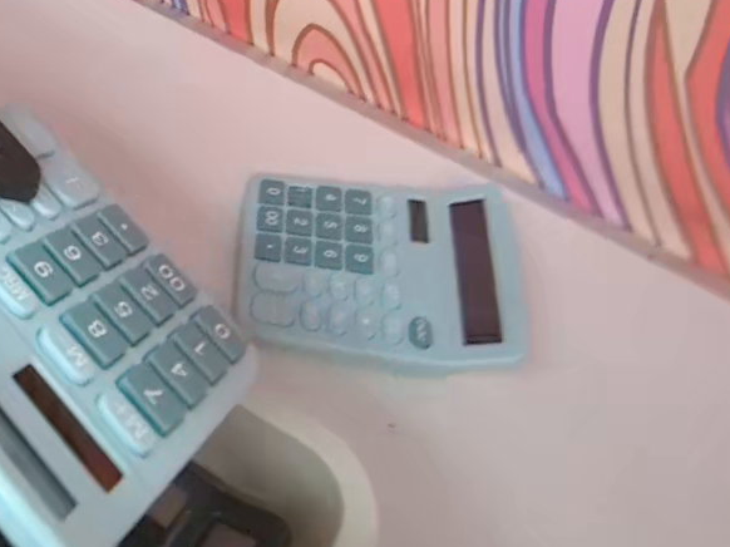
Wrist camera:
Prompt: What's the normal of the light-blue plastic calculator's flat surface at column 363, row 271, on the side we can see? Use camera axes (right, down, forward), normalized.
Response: [0.18, -0.61, -0.77]

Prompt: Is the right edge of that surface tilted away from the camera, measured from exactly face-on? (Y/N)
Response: Y

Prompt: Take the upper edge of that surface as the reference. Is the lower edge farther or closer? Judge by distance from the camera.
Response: closer

